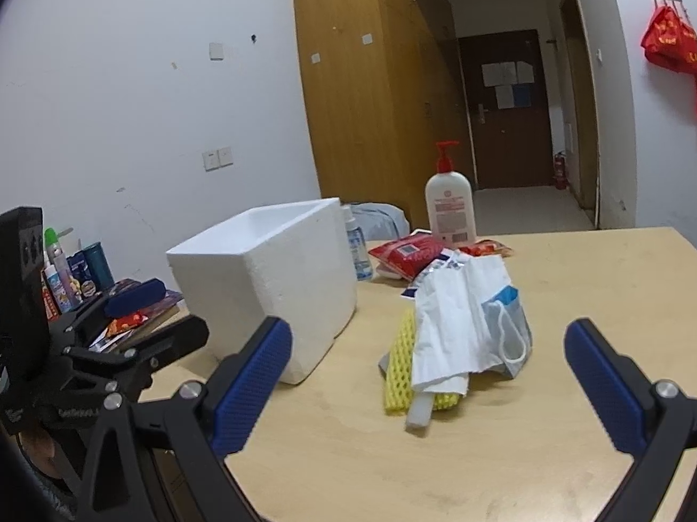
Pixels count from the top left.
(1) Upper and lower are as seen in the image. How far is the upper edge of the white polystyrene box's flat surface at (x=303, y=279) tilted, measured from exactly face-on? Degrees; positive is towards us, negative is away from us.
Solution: 4
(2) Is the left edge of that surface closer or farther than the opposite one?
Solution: closer
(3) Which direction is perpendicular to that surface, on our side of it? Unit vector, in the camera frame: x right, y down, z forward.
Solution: [0.85, 0.01, -0.53]
